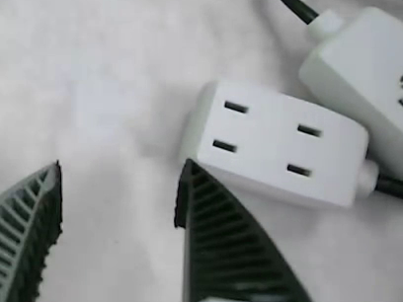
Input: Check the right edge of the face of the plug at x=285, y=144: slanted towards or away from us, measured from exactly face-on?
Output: Away
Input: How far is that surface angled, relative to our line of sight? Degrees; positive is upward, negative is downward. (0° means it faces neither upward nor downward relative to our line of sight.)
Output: 4
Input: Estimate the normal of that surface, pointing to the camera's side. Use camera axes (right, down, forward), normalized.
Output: [0.18, -0.05, -0.98]
